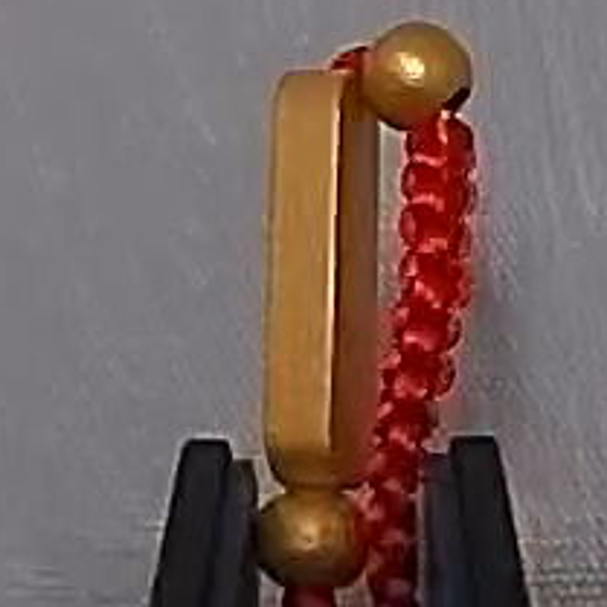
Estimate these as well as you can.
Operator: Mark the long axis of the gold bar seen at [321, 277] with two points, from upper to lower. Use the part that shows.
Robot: [328, 67] and [313, 487]
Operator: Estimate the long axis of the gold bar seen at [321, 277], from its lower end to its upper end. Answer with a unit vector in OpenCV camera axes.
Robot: [0.04, -0.96, 0.26]
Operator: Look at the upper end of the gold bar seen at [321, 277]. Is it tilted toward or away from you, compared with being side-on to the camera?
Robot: Away from me
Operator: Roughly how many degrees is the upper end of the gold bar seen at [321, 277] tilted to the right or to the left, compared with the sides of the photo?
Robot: To the right by 2°
